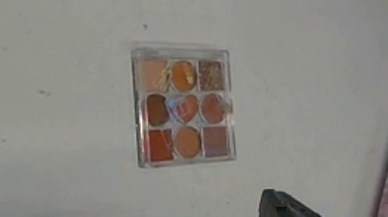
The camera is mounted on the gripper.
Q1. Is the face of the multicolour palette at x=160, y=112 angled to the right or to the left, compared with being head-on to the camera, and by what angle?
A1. To the right by 32°.

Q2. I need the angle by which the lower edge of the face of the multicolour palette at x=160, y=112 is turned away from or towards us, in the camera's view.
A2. Towards us by 6°.

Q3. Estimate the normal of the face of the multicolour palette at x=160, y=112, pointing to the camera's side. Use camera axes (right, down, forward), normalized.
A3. [0.57, -0.10, -0.81]

